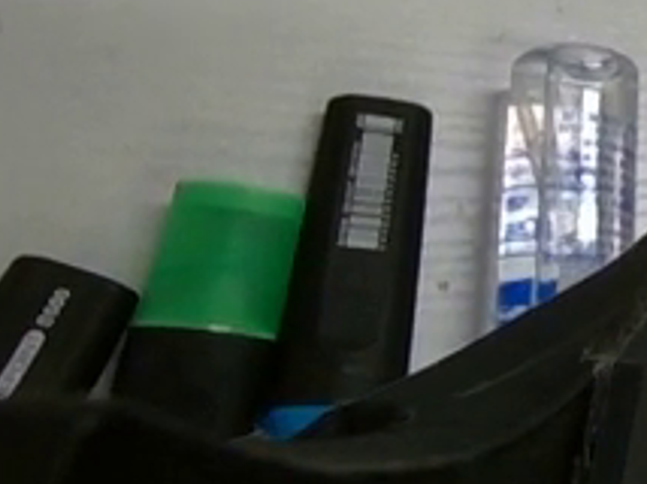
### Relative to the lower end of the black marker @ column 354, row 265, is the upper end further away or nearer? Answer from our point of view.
further away

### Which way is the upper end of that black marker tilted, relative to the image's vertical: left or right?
right

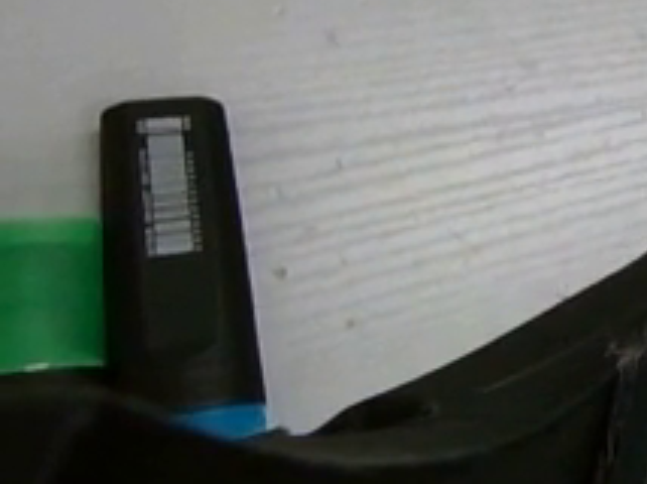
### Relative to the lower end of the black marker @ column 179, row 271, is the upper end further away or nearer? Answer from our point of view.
further away

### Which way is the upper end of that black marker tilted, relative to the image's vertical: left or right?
left

